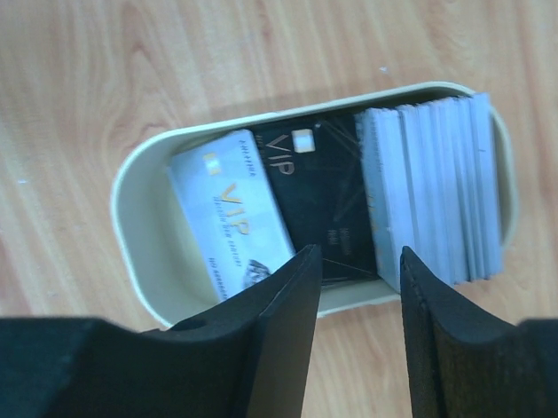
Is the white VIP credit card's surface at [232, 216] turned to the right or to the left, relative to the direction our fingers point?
Left
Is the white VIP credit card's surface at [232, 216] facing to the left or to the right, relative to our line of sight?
Left
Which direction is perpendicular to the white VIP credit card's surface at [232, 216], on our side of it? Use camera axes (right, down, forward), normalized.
x=-0.51, y=0.19, z=-0.84
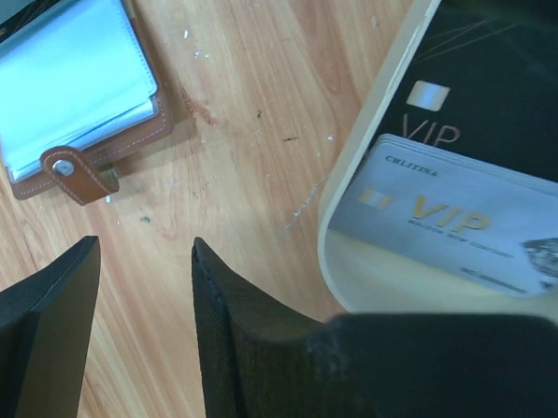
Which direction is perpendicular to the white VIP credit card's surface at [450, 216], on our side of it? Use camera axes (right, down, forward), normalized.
x=-0.19, y=0.69, z=-0.70
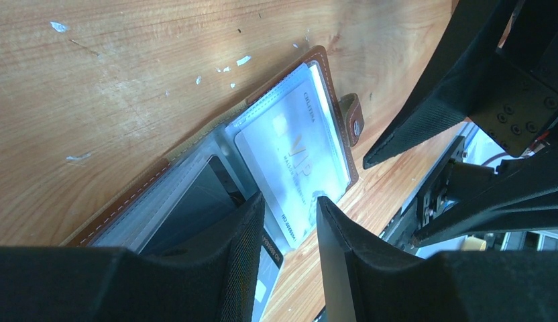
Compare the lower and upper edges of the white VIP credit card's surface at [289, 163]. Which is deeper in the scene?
Lower
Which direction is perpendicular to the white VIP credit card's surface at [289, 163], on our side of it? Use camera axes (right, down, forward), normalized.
x=0.68, y=0.22, z=-0.70
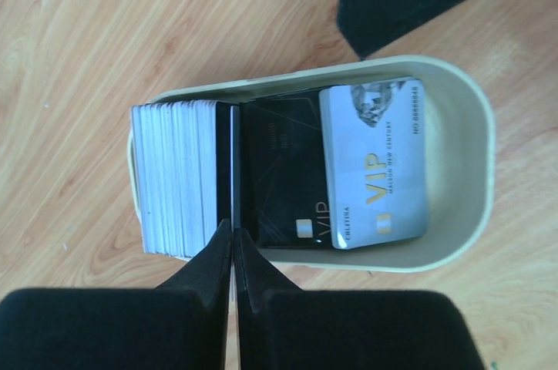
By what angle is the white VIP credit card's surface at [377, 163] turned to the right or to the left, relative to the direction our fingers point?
Right by 9 degrees
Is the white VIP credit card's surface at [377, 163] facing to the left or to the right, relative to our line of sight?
Right
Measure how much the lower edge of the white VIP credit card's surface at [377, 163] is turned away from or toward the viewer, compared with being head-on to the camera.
Away by 5 degrees
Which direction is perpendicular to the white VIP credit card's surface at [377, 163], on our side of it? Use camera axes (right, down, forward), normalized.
x=0.22, y=0.13, z=-0.97
